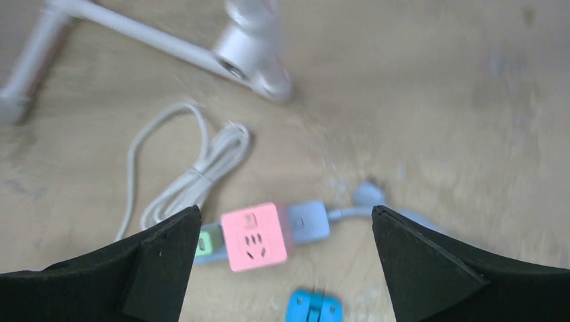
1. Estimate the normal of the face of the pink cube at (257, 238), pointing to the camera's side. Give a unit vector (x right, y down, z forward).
(-0.17, -0.14, -0.97)
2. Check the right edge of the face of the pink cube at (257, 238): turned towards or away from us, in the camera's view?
towards
